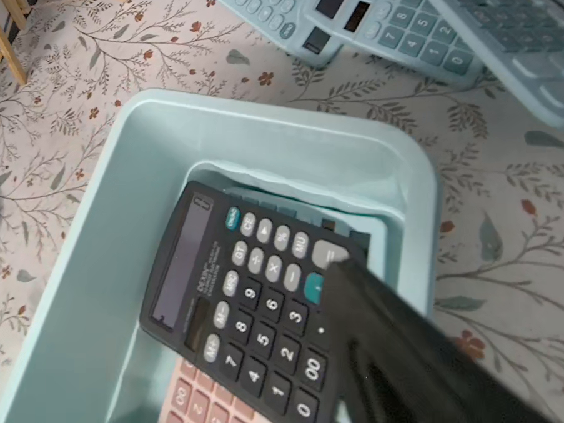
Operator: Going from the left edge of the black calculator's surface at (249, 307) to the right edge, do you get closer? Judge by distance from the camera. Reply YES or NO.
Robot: YES
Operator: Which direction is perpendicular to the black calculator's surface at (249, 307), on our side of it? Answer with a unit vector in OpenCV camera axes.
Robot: [-0.29, -0.26, -0.92]
